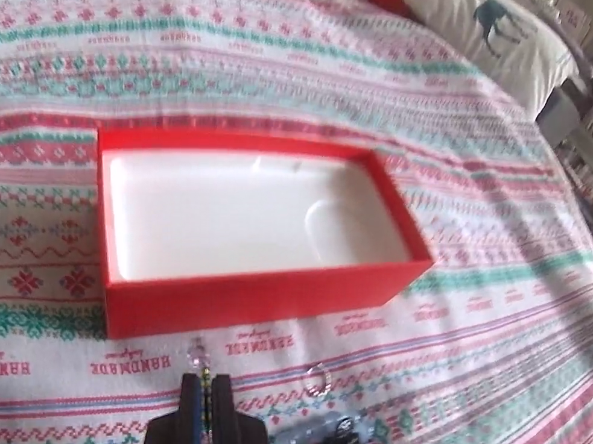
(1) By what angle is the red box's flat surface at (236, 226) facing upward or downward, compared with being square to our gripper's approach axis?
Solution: 38° upward
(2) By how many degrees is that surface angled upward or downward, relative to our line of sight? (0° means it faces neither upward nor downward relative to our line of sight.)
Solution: 34° upward
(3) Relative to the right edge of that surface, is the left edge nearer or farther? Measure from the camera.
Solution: Nearer
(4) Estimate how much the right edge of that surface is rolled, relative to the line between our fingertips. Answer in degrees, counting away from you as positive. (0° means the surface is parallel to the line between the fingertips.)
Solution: 13
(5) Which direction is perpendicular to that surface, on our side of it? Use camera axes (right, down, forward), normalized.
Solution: [0.45, -0.53, -0.72]
